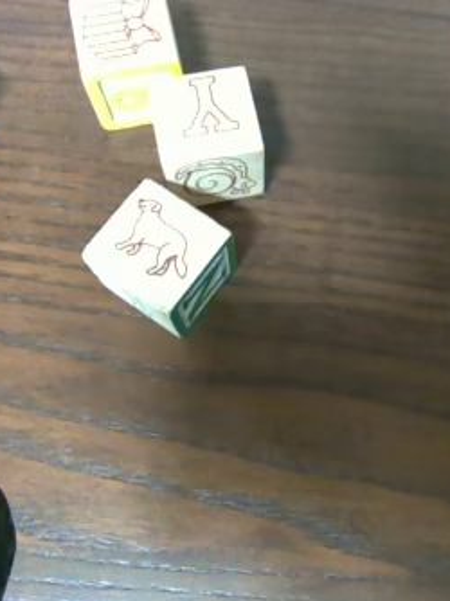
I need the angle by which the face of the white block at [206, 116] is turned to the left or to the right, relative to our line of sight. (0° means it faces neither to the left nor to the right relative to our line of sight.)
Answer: left by 8°
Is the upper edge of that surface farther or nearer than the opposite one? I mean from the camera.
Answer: farther
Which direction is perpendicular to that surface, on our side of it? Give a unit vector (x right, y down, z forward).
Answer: [-0.10, -0.33, -0.94]
